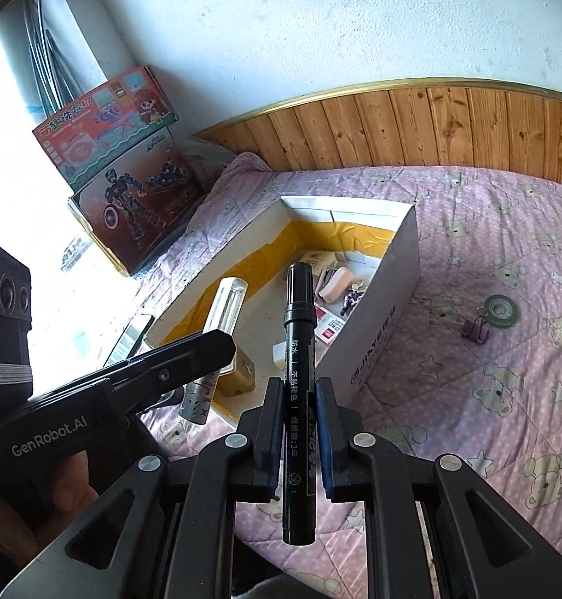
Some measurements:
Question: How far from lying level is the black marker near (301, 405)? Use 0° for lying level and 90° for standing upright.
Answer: 10°.

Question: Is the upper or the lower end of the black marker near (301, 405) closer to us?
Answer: Lower.

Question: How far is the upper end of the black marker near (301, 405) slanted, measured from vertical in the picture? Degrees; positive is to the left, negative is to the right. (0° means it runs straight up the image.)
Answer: 0

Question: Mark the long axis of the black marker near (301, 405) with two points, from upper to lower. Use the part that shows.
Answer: (301, 262) and (300, 545)

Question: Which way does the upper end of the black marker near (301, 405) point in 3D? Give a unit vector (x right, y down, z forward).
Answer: x=0.04, y=-0.83, z=0.55

